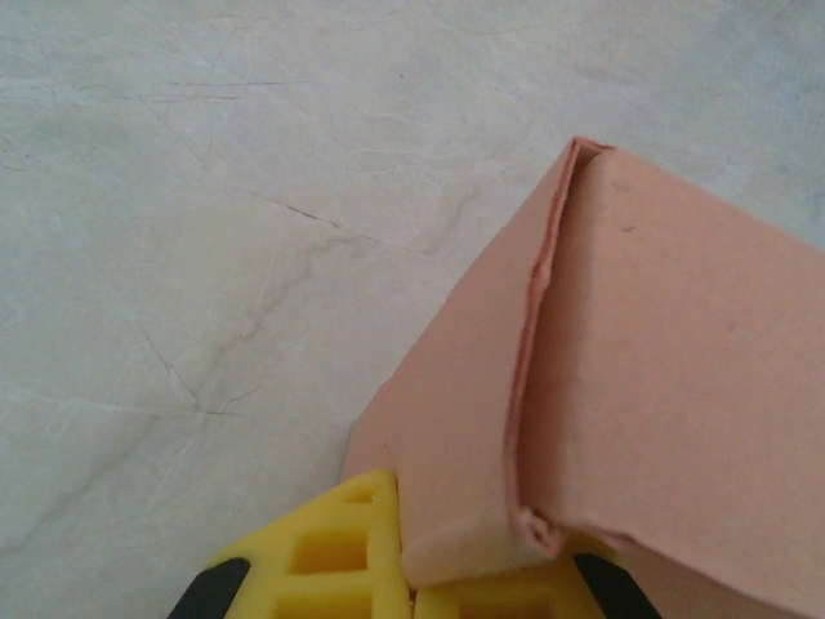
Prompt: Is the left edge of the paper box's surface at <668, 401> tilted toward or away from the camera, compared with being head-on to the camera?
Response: Toward

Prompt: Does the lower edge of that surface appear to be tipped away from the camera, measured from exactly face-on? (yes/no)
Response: No

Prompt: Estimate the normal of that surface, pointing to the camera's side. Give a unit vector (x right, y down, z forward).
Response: x=0.36, y=-0.32, z=-0.88

